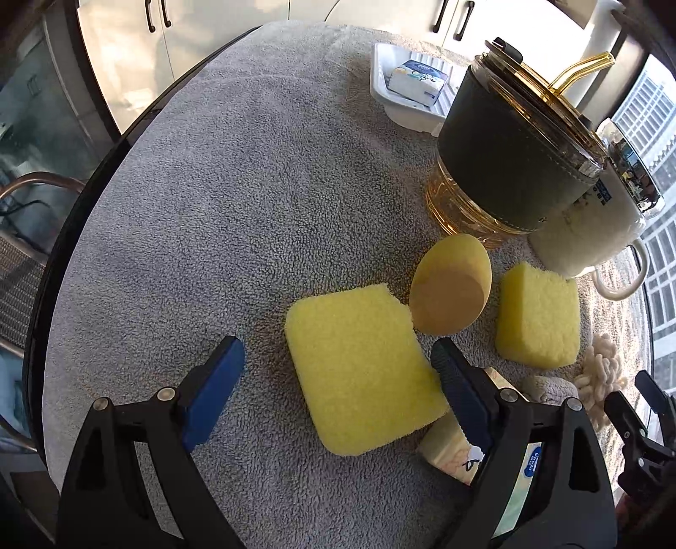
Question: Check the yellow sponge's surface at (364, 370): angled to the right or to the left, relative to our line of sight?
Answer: right

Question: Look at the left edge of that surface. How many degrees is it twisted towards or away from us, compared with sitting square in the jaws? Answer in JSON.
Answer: {"direction": "towards", "degrees": 8}

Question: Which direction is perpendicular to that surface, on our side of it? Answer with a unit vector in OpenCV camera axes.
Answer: [0.16, -0.36, -0.92]

